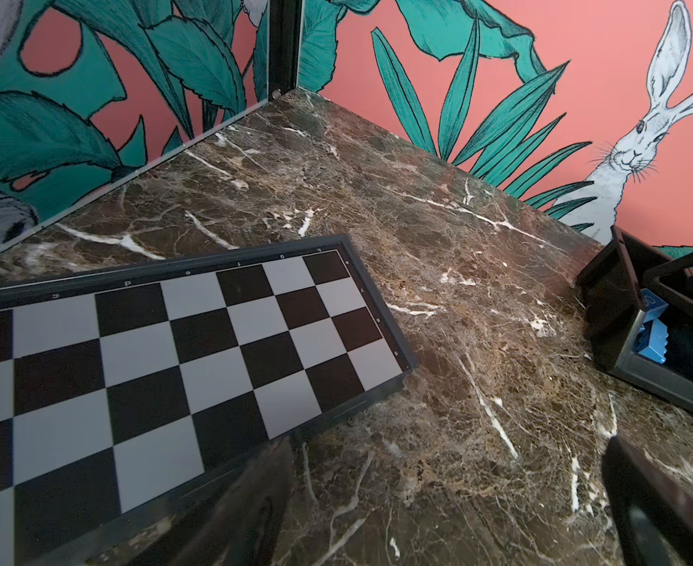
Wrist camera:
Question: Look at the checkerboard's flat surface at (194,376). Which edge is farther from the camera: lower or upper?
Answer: Upper

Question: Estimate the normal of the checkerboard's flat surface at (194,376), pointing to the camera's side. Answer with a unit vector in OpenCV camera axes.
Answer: x=0.18, y=-0.63, z=-0.76

